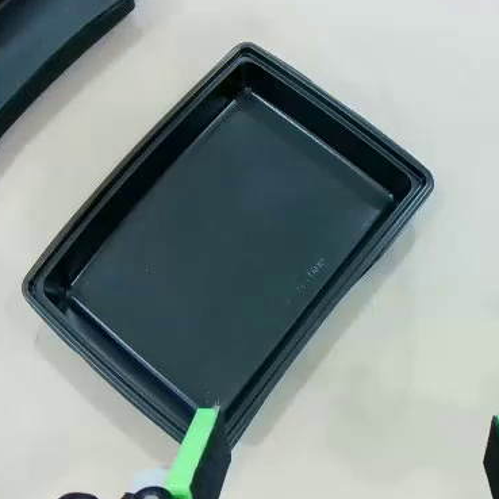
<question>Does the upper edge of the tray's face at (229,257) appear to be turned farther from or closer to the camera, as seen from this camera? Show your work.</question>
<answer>Normal (right, down, forward): [-0.04, -0.22, -0.97]
Result: Farther</answer>
